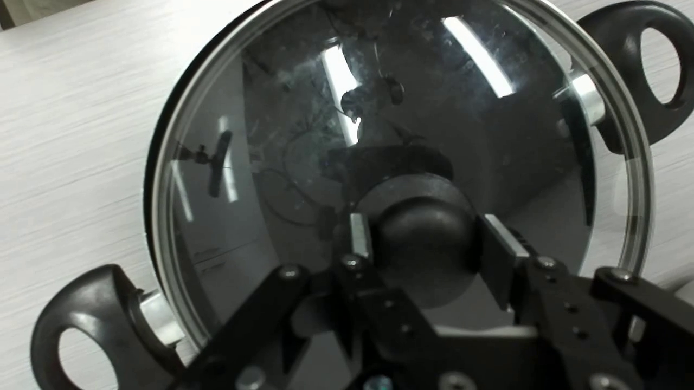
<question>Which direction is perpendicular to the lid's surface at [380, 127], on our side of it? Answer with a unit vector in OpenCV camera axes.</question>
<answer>x=0.02, y=0.16, z=-0.99</answer>
